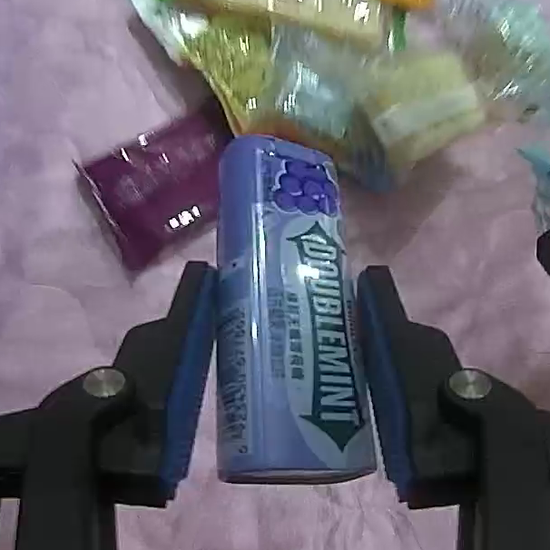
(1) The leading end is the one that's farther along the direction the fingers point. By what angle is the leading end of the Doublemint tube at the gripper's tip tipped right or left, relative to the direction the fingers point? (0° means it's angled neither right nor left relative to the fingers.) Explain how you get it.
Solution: Ends: upper 280,133; lower 294,486
Axis, lower to upper (right, down, forward): x=-0.03, y=-0.91, z=0.41
Fingers: x=0.00, y=-0.50, z=0.86
Result: 2° left.
